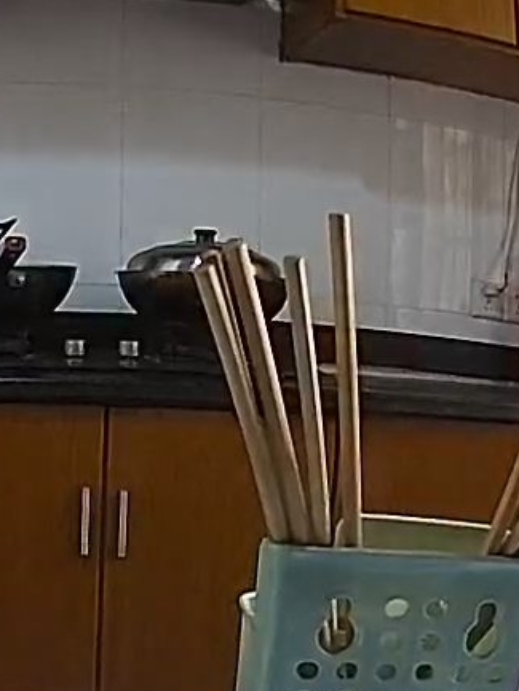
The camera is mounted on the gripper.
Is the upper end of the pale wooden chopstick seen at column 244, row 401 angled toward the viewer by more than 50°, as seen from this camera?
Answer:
no
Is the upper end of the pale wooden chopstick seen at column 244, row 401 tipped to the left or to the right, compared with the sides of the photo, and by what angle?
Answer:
to the left by 15°
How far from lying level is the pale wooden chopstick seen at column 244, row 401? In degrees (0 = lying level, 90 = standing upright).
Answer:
61°
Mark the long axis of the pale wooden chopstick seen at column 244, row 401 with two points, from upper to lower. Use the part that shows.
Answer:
column 203, row 260 and column 281, row 543
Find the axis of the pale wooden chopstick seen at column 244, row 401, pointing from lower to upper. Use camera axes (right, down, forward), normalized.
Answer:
x=-0.22, y=-0.89, z=-0.40
